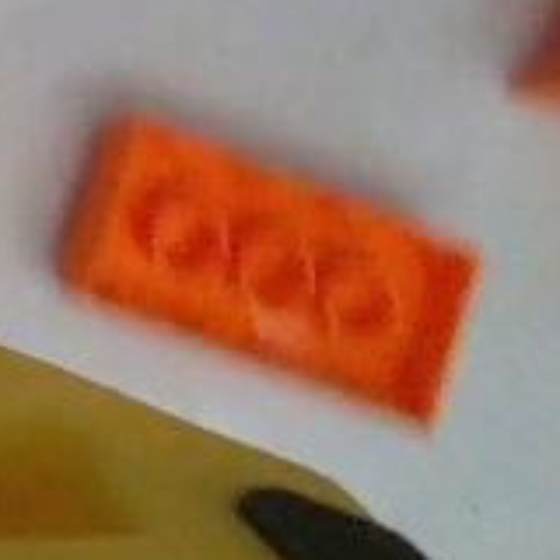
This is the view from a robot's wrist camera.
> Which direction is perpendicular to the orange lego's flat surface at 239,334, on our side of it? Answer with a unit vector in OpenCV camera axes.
[0.54, 0.15, -0.83]
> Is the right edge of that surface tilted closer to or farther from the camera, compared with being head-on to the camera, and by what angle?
farther by 32°
